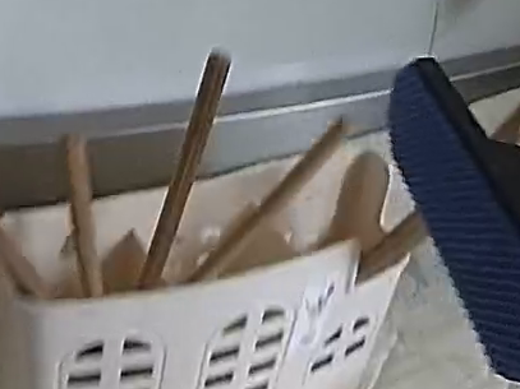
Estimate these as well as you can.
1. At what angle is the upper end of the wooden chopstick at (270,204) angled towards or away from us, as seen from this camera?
towards by 29°
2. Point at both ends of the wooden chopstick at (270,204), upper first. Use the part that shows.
(347,124) and (191,281)
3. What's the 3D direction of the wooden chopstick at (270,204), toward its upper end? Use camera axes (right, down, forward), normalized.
[0.60, -0.64, -0.47]
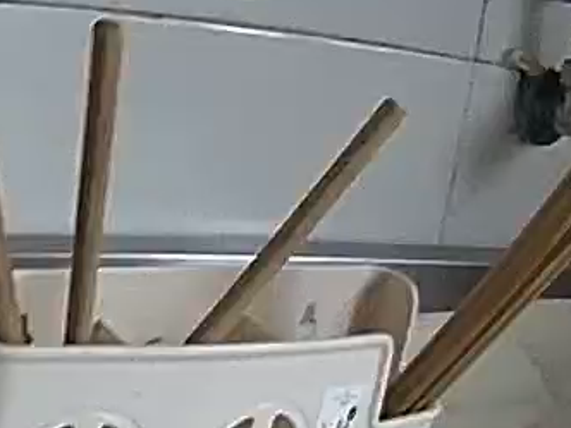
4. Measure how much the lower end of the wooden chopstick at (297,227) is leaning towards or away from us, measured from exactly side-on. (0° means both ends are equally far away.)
away by 8°
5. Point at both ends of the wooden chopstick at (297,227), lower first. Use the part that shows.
(195,349) and (396,103)
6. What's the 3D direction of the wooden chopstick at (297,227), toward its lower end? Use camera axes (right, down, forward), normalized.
[-0.63, 0.76, 0.13]
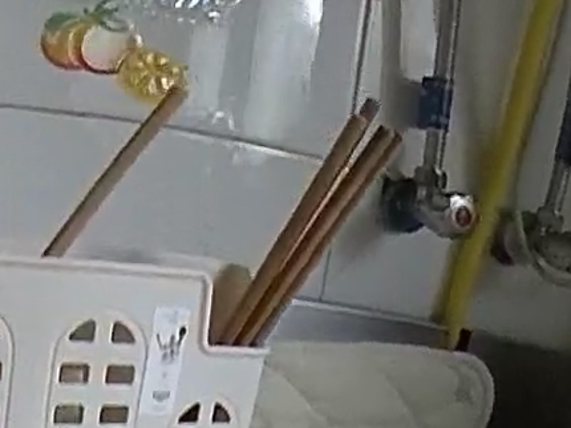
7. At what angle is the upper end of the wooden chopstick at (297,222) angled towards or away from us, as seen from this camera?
towards by 15°
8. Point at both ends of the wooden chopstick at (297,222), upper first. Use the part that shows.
(374,99) and (219,347)
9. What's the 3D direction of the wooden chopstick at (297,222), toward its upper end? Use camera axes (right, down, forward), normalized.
[0.50, -0.83, -0.26]
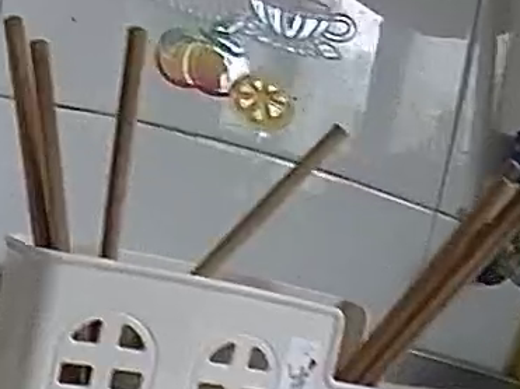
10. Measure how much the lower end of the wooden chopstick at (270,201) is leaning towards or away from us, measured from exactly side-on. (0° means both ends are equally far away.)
towards by 3°
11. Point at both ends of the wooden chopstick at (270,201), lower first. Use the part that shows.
(197,276) and (344,129)
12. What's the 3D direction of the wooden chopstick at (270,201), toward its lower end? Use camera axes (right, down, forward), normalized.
[-0.69, 0.73, -0.04]
